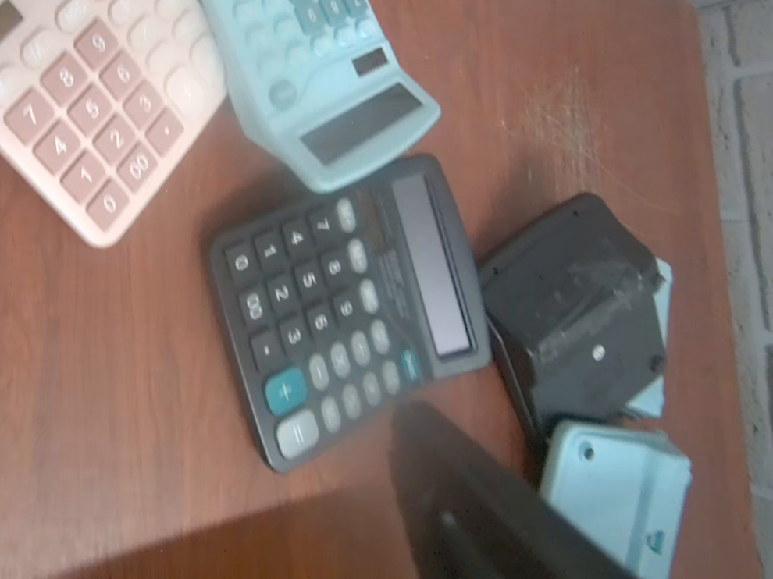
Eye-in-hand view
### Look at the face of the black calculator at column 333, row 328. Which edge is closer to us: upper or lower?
The upper edge.

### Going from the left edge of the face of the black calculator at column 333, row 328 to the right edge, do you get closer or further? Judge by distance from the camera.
Further.

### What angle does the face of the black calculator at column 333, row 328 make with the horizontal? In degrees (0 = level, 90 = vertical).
8°.

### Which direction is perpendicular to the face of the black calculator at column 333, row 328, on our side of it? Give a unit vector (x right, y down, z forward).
[0.67, 0.14, -0.73]

